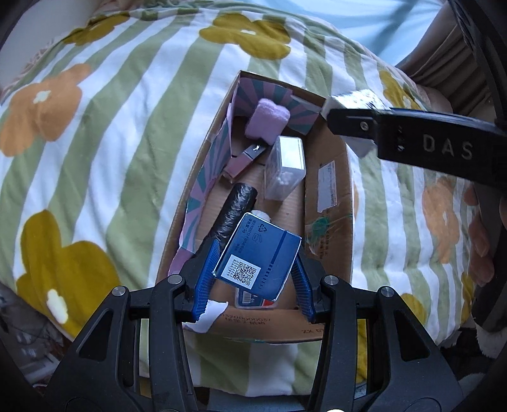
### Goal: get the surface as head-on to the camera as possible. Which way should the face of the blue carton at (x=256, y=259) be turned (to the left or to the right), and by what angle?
Turn it left by 5 deg.

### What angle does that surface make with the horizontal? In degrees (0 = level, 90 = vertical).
11 deg.

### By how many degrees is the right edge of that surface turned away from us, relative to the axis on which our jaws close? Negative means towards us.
4

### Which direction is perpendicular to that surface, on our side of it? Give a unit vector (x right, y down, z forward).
(0.08, -0.30, -0.95)

